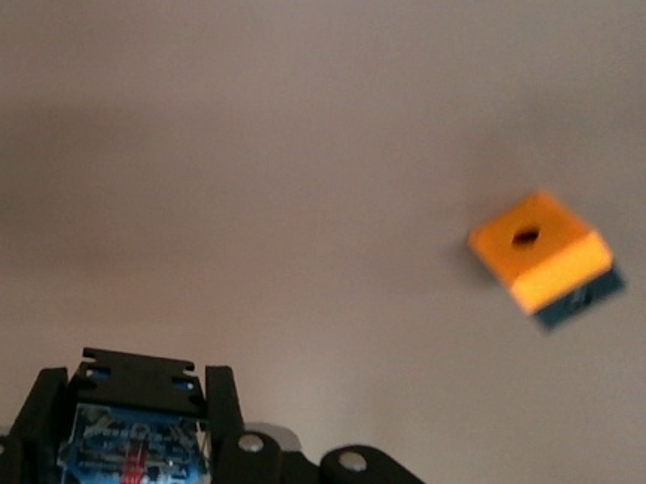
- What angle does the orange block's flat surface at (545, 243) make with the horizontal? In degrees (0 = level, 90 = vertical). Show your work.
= Normal (right, down, forward): (-0.57, -0.62, -0.55)
Up: (0.21, 0.52, -0.83)
Result: 89 deg.
